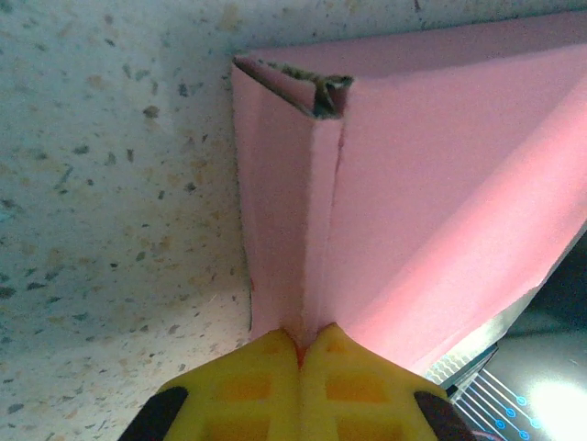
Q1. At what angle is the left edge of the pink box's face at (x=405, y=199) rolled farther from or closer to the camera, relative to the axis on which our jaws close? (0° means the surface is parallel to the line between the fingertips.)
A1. 33° closer to the camera

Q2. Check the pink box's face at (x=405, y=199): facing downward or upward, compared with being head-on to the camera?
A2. Downward

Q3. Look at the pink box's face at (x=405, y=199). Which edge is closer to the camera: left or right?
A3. The left edge

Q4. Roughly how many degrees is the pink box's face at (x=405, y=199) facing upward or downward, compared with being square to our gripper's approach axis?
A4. 15° downward

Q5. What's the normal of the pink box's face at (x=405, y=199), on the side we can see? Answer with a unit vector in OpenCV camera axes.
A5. (0.53, 0.56, -0.63)

